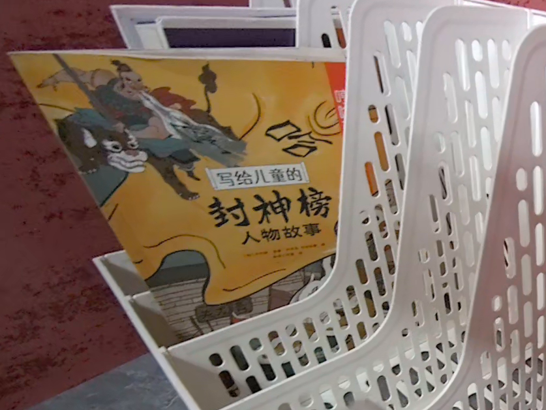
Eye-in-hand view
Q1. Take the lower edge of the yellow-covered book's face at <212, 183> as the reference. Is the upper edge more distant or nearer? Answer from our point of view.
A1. Nearer.

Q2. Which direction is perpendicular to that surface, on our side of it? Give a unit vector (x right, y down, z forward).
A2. [0.00, 0.35, -0.94]

